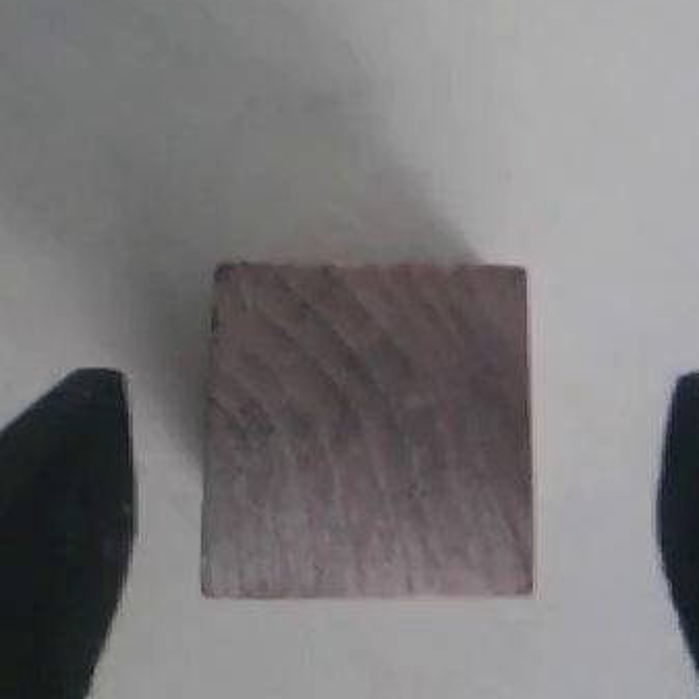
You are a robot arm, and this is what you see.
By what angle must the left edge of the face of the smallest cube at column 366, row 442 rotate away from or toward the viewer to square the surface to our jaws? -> turn it 1 degree toward the viewer
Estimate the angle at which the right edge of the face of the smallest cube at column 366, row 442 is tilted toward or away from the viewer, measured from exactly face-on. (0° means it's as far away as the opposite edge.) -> 1 degree toward
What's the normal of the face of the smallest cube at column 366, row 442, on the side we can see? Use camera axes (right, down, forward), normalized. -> x=-0.04, y=0.05, z=-1.00
